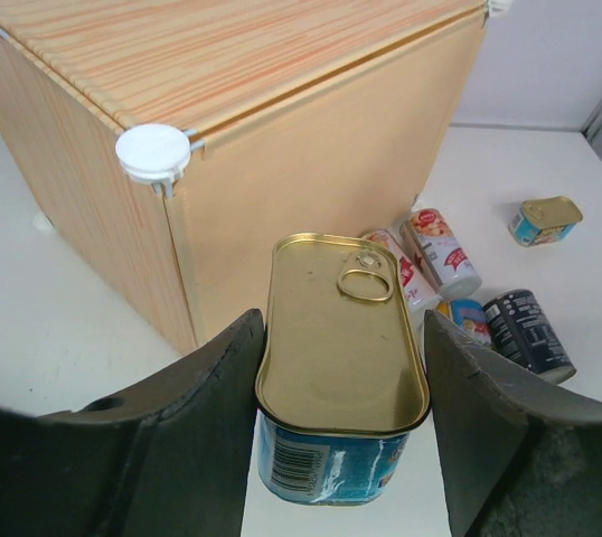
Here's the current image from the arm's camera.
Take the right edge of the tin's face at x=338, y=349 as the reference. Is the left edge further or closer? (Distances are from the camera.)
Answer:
closer
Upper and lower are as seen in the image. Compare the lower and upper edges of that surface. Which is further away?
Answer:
the upper edge
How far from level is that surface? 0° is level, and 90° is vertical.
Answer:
15°
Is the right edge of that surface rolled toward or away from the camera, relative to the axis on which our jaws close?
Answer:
away from the camera
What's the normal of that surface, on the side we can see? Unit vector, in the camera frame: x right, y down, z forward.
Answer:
[0.07, -0.78, -0.62]
